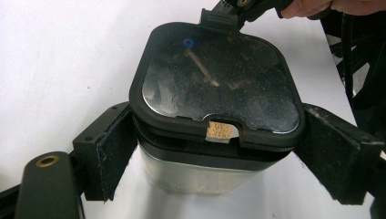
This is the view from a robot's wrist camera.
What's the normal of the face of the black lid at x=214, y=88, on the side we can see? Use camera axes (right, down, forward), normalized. [0.13, -0.52, -0.84]
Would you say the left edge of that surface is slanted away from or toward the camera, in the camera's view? toward
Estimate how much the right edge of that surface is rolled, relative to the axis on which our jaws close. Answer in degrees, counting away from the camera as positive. 7
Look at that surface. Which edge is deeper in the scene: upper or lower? upper
